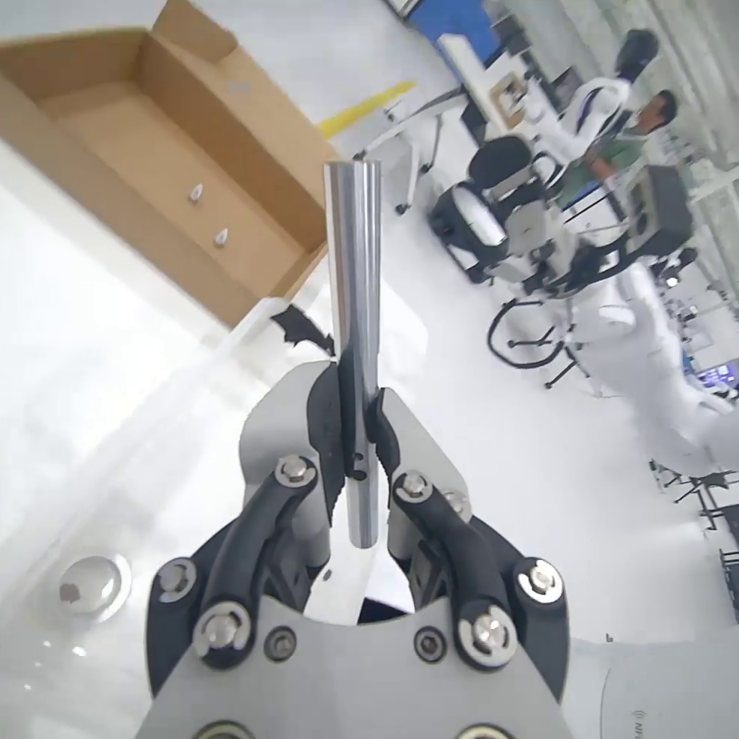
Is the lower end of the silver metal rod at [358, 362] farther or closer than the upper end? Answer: farther
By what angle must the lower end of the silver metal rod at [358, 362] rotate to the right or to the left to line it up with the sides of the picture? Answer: turn it 1 degree left
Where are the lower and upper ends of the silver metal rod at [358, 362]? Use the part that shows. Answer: [361, 548] and [354, 160]
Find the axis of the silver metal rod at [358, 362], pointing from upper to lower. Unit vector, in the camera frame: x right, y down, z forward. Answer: (0.01, 0.92, 0.39)
